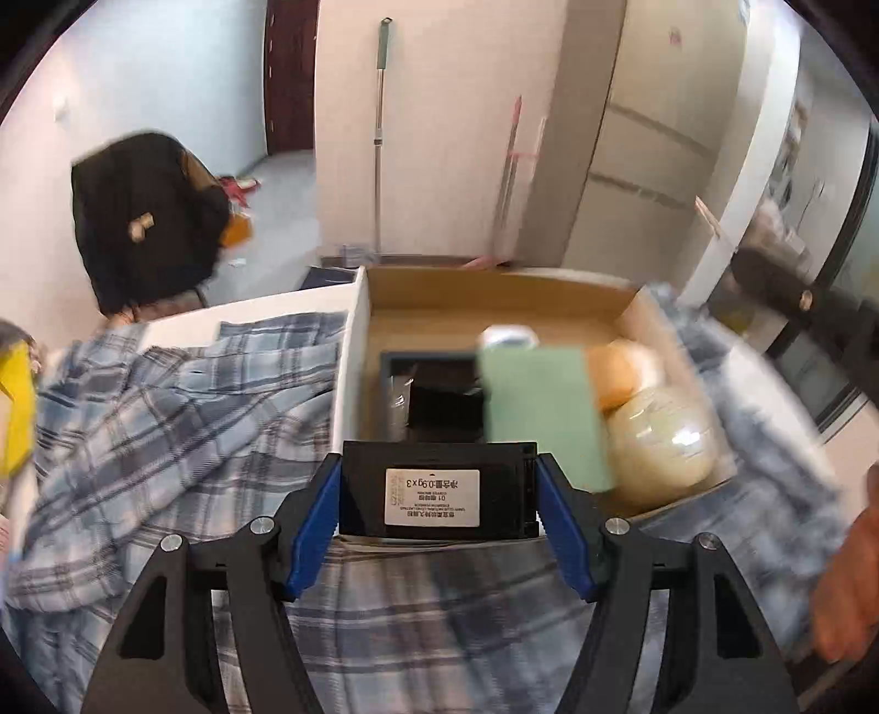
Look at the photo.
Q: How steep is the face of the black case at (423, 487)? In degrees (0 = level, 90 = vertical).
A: 17°
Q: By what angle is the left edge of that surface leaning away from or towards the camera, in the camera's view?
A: 5° away from the camera
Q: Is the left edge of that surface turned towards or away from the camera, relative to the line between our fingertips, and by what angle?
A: 3° away from the camera
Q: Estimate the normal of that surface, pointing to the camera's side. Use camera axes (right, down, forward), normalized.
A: (-0.03, -0.44, -0.90)
